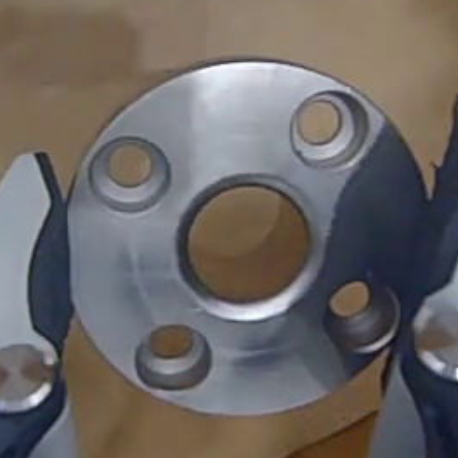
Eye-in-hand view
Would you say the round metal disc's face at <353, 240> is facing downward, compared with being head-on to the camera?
yes
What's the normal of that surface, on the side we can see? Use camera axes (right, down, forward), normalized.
[0.06, 0.27, -0.96]
